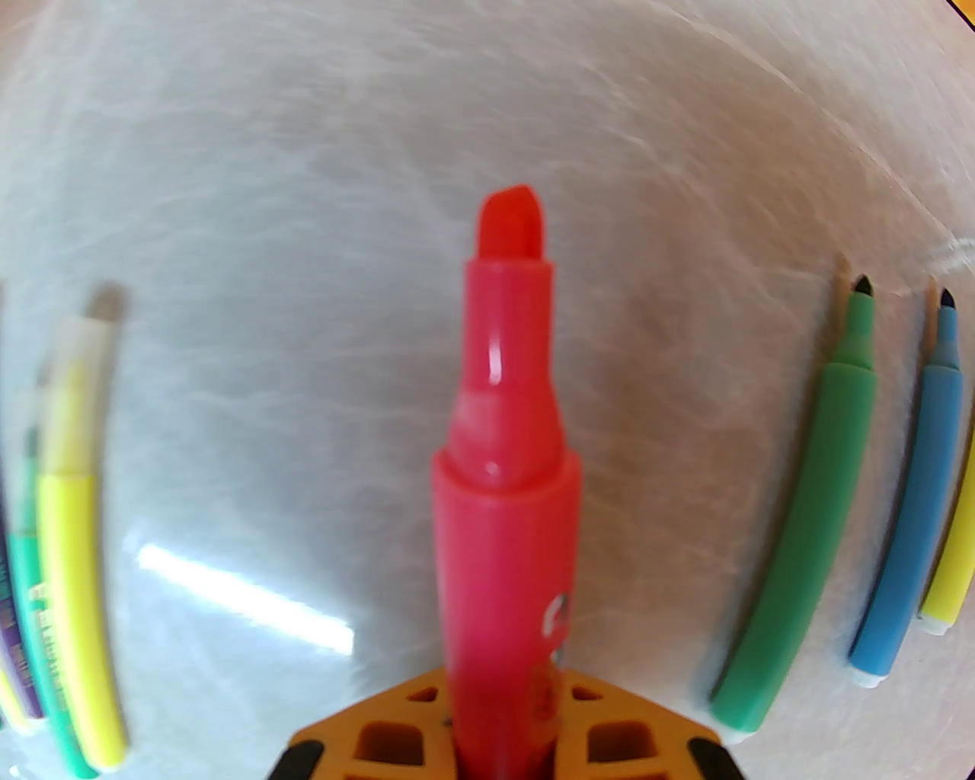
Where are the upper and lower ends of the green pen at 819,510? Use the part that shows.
862,276 and 725,730
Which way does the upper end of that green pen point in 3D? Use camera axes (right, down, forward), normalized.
[0.24, -0.97, -0.02]
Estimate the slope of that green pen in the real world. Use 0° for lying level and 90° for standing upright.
2 degrees
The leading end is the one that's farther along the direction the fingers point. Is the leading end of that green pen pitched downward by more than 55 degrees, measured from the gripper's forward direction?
no
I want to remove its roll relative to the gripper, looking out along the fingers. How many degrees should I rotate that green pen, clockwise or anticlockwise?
turn it 16 degrees anticlockwise
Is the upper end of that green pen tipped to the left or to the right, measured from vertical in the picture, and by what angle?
17 degrees to the right
